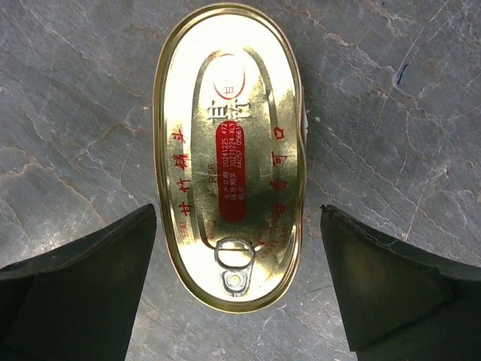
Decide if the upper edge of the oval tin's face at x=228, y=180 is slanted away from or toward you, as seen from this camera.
Toward
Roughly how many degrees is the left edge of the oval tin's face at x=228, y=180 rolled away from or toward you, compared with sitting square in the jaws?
Away by 8 deg
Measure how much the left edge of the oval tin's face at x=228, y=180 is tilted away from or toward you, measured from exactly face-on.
Away by 10 deg
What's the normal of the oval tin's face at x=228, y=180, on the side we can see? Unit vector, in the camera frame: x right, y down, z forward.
[-0.13, 0.22, -0.97]
